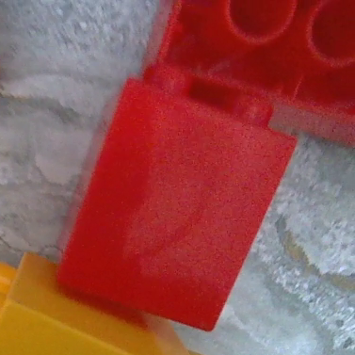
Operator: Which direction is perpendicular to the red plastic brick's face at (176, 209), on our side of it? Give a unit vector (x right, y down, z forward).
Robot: (0.29, 0.05, -0.96)
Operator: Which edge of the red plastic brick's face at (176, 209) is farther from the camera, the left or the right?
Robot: the right edge
